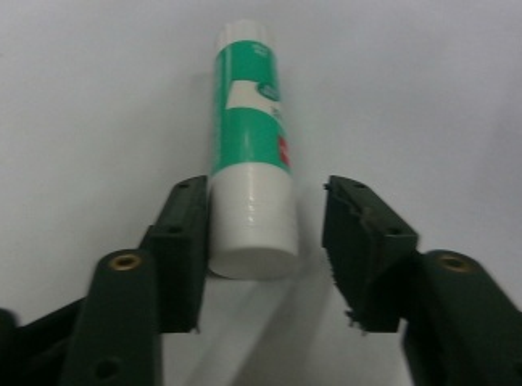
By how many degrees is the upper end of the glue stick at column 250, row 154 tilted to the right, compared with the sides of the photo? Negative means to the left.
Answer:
-3
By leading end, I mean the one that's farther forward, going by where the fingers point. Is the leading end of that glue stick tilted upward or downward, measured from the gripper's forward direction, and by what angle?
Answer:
41 degrees up.
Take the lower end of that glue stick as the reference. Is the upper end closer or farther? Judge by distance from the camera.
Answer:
Farther.
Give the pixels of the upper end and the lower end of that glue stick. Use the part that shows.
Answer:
column 241, row 20 and column 257, row 278
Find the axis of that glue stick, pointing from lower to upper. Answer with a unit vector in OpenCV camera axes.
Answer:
x=-0.06, y=-0.86, z=0.51
